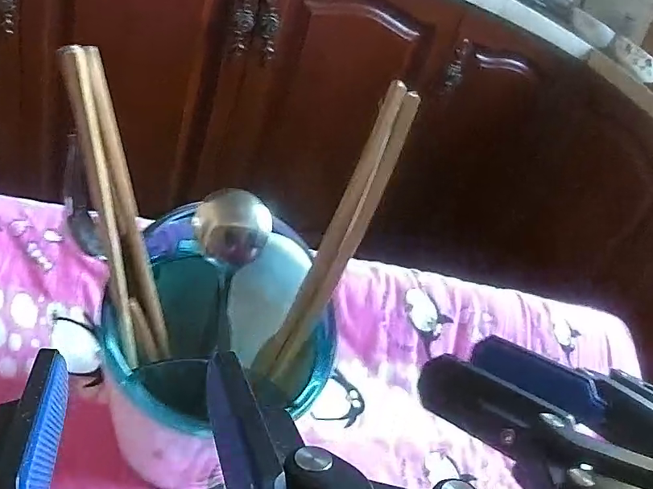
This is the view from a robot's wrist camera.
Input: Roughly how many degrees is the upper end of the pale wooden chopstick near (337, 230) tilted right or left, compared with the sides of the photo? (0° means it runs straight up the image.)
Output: 26° right
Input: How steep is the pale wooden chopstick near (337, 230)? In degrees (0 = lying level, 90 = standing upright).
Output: 76°
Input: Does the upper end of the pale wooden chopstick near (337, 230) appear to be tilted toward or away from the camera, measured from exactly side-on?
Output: toward
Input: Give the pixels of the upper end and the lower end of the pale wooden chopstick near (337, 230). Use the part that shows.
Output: (401, 81) and (260, 373)
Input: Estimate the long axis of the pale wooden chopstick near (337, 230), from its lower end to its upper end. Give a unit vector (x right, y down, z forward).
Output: (0.42, -0.83, -0.37)
